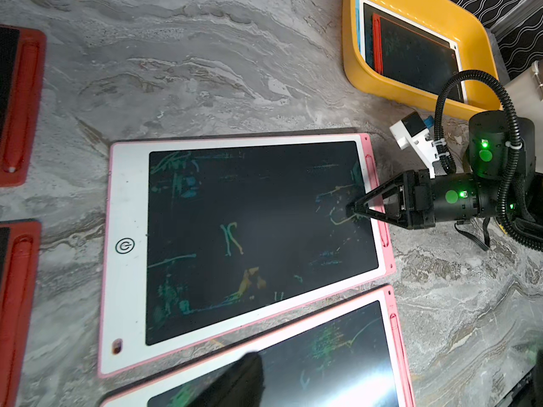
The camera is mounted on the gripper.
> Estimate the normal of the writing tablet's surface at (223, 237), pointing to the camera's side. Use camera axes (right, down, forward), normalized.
[0.16, -0.04, -0.99]
